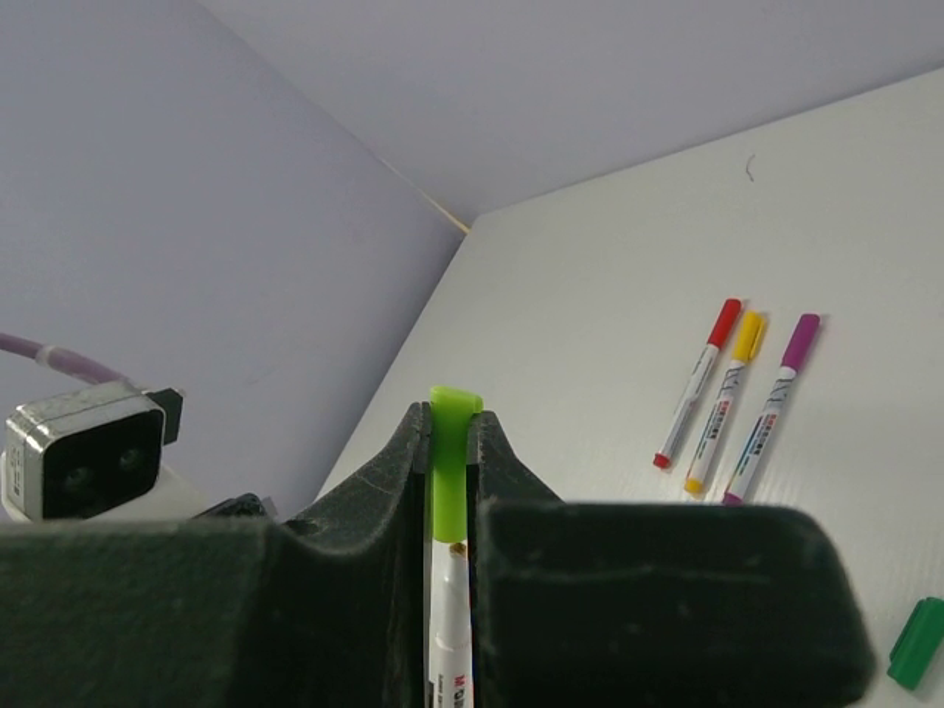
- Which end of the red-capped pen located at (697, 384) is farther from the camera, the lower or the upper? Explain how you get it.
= Ends: lower (659, 468); upper (734, 298)
Axis, upper to lower (right, down, forward): (-0.47, 0.85, -0.22)
Result: upper
